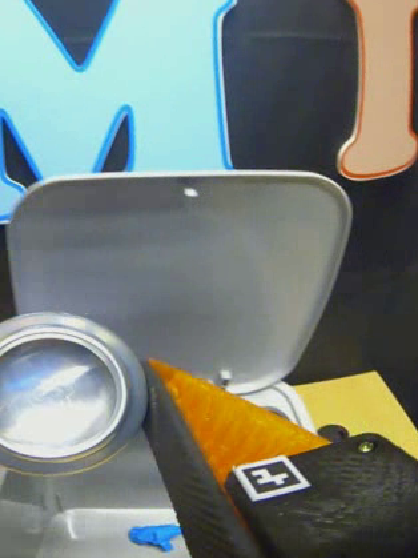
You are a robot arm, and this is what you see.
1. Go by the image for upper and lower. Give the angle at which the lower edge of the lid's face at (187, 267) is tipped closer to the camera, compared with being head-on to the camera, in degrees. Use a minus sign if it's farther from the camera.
-35
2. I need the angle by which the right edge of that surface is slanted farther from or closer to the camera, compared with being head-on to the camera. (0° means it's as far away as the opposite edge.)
farther by 7 degrees
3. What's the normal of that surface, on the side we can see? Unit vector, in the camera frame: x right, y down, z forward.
x=0.14, y=0.60, z=-0.79
